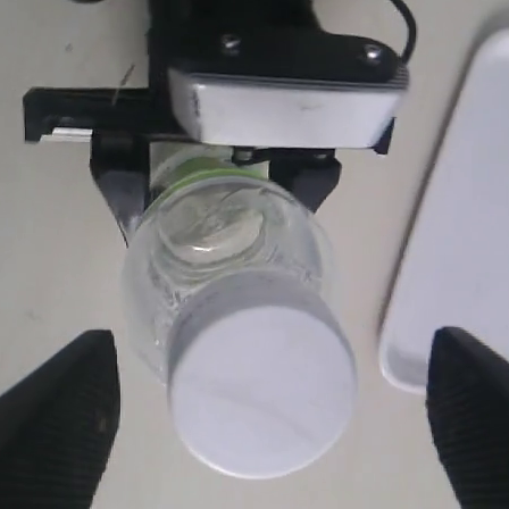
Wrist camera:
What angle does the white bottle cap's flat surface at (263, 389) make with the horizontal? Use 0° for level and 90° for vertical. 6 degrees
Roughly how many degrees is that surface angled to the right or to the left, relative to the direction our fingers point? right by 13 degrees
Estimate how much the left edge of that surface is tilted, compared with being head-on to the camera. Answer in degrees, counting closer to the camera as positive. 14
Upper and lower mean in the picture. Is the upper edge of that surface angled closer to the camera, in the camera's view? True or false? true
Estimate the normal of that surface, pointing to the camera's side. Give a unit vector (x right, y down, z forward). x=0.21, y=0.20, z=-0.96
